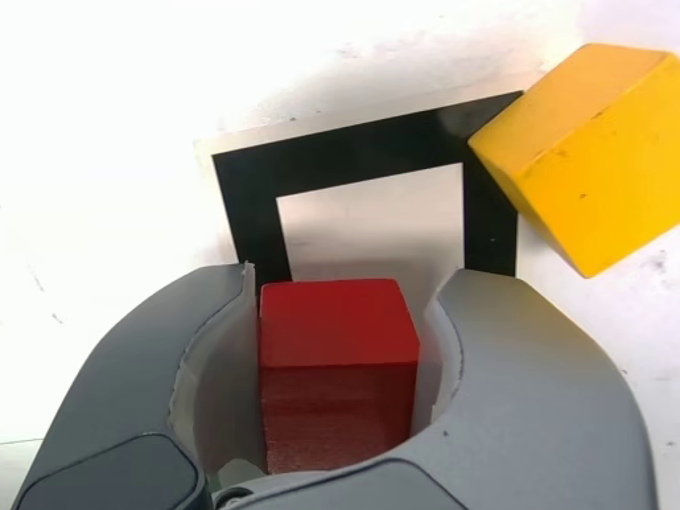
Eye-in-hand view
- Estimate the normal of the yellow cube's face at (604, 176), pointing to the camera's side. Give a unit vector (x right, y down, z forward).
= x=0.06, y=0.41, z=-0.91
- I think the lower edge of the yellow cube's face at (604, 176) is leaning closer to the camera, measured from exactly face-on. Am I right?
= Nope.
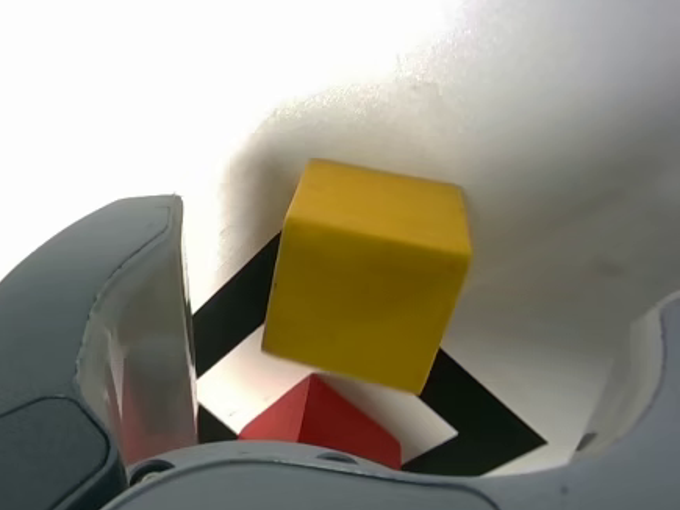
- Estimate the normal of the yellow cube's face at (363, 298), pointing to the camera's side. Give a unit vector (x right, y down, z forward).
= x=-0.09, y=0.46, z=-0.88
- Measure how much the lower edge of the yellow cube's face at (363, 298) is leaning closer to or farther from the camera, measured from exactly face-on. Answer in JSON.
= {"direction": "farther", "degrees": 31}
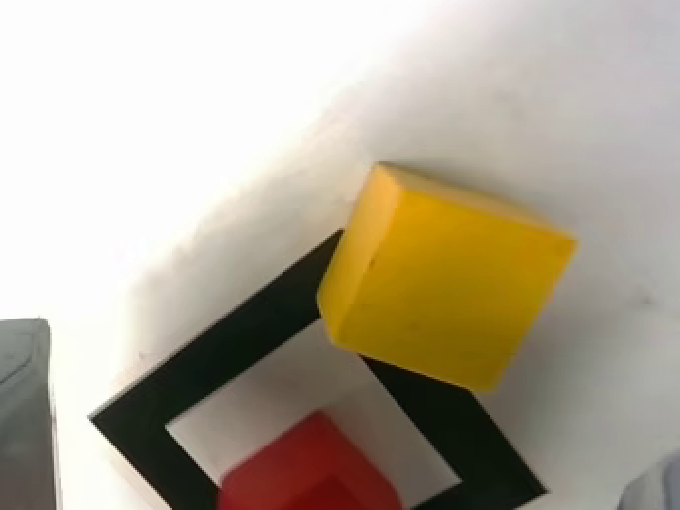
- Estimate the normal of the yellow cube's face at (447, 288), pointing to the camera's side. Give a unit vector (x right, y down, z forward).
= x=0.12, y=0.26, z=-0.96
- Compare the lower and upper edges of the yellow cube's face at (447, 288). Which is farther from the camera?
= The lower edge.
